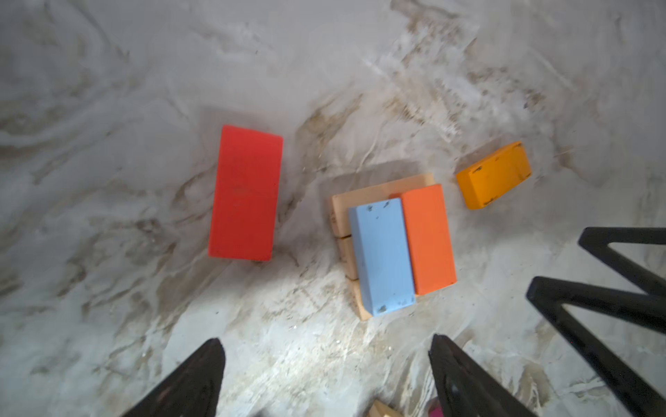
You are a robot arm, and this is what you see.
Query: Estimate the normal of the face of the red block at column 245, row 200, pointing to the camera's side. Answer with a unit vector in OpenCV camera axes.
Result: (0.27, -0.04, -0.96)
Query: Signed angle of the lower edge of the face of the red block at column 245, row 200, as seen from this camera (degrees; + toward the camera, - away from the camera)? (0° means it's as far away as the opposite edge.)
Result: 4
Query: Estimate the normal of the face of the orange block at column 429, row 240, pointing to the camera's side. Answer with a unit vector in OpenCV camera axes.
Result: (0.28, -0.04, -0.96)
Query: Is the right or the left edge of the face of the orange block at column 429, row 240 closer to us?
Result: left
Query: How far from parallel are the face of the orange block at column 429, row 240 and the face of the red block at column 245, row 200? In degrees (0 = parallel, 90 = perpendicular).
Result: 0°
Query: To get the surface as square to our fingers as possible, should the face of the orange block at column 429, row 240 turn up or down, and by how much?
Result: turn it down by 26°
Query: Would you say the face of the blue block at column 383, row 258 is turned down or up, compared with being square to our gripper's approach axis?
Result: up
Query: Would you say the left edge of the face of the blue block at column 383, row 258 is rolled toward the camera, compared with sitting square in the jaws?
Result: yes
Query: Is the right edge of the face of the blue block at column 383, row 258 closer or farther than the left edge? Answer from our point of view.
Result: farther
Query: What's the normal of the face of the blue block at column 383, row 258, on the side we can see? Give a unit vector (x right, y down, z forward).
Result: (0.28, -0.03, -0.96)
